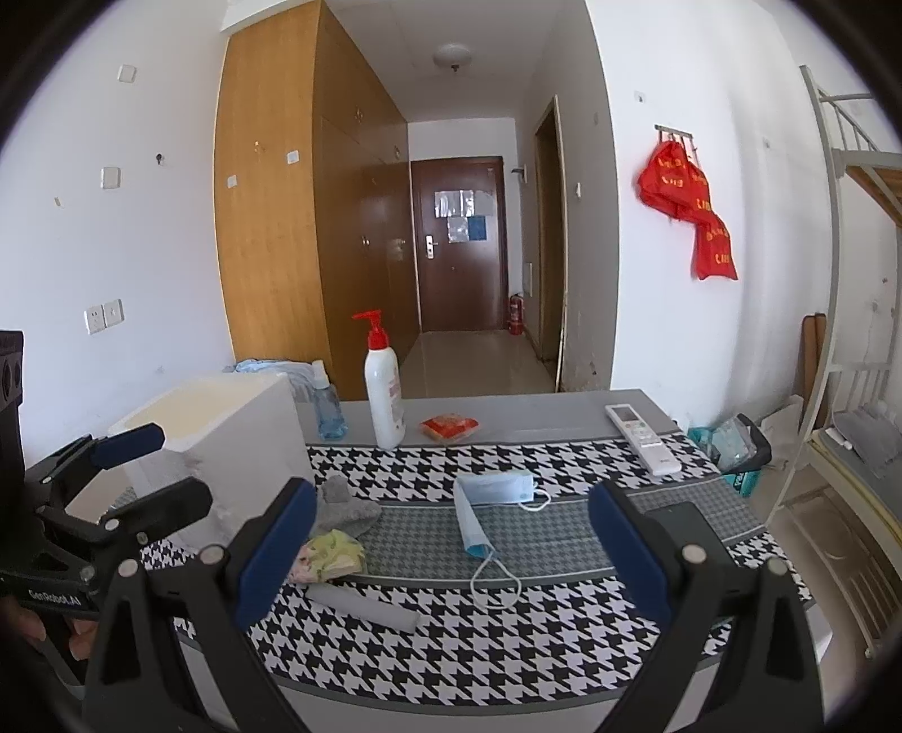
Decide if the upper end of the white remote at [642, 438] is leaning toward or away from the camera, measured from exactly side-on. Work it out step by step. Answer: Ends: upper [610, 401]; lower [673, 476]
Axis, lower to upper (right, down, forward): [0.00, -0.34, 0.94]
Result: away
